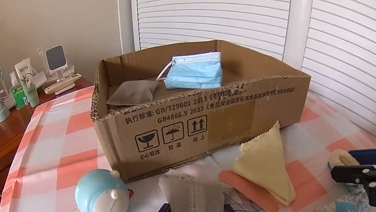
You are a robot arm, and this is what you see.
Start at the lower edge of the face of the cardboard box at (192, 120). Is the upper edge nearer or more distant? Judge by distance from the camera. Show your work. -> Normal (right, down, forward): [0.40, 0.43, -0.81]
Result: nearer
